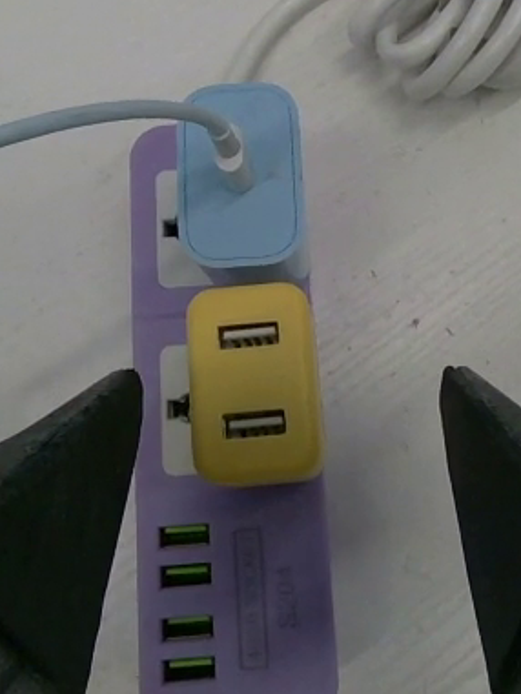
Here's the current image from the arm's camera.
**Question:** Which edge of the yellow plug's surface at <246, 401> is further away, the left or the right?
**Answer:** the left edge

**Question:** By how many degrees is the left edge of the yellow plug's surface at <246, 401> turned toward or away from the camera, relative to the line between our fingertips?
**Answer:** away from the camera by 3°

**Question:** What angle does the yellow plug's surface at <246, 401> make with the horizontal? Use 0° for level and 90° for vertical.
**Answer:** 3°

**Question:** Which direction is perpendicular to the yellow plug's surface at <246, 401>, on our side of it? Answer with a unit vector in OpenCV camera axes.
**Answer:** x=-0.13, y=-0.08, z=-0.99

